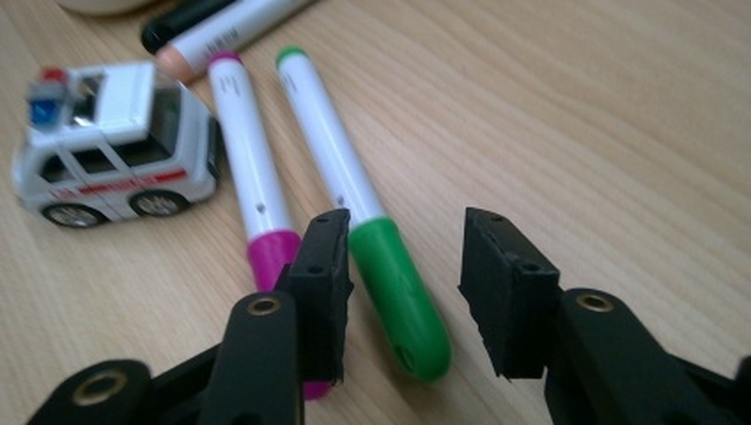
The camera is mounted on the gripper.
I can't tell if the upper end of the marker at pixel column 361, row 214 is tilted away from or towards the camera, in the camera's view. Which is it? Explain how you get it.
Ends: upper column 287, row 48; lower column 435, row 378
Axis, lower to upper (right, down, forward): (-0.39, -0.83, 0.41)
Result: Away

